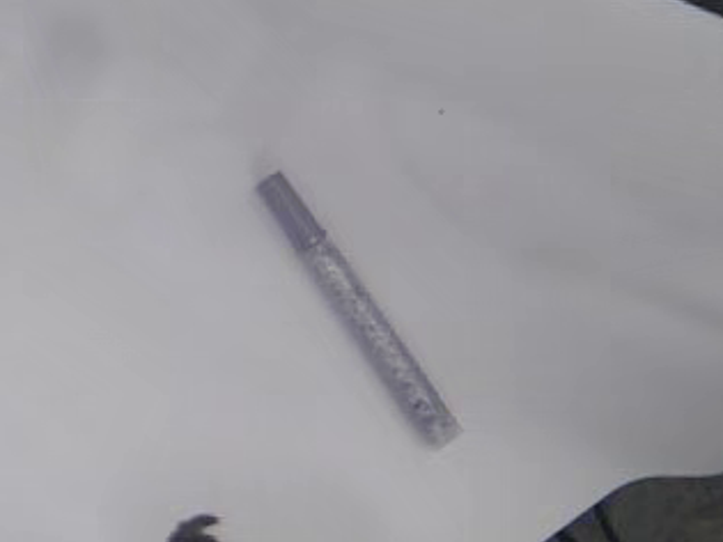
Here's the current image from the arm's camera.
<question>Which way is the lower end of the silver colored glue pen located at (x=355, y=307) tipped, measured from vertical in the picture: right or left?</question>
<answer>Right</answer>
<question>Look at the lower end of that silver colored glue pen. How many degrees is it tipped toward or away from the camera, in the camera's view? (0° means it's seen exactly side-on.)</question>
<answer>Away by 10 deg</answer>
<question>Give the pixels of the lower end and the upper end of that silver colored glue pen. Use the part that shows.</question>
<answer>(x=449, y=442) and (x=266, y=178)</answer>
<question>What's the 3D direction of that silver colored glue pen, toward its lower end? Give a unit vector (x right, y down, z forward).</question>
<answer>x=0.54, y=0.83, z=0.15</answer>
